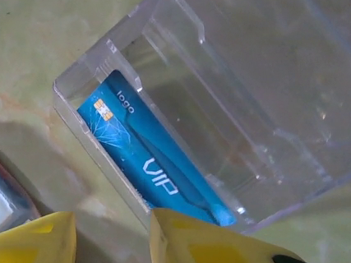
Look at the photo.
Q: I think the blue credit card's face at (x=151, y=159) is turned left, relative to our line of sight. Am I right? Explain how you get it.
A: Normal (right, down, forward): [-0.45, 0.48, -0.75]
Result: Yes
